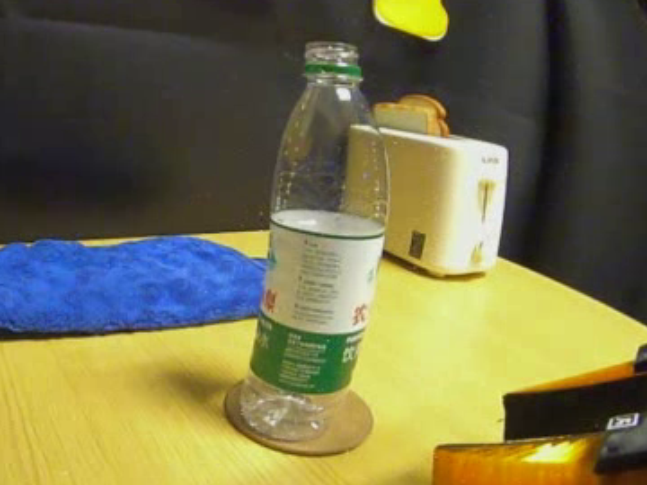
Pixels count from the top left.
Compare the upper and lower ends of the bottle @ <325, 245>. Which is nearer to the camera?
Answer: upper
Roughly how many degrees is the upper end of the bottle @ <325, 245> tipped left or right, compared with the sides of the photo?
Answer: right by 7 deg
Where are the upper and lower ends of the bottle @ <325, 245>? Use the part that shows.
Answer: <328, 42> and <279, 443>
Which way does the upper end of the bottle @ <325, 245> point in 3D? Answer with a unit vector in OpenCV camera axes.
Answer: (0.12, -0.98, -0.14)
